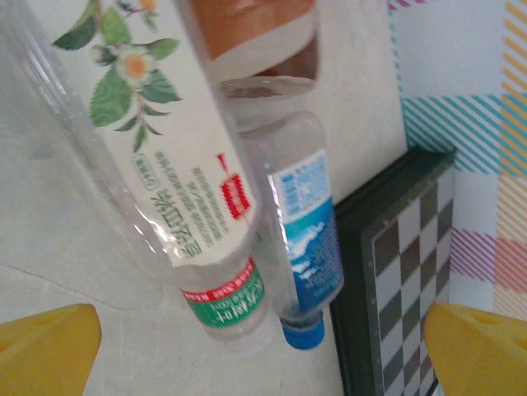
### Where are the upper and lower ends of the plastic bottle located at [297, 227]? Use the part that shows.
[288, 113] and [306, 348]

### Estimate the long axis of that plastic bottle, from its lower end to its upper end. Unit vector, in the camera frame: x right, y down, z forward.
x=-0.11, y=-0.93, z=-0.35

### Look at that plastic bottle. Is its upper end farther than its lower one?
nope

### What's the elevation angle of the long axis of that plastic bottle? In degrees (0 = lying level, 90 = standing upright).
0 deg

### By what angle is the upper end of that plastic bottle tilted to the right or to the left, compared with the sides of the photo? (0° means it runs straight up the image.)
4 deg to the left

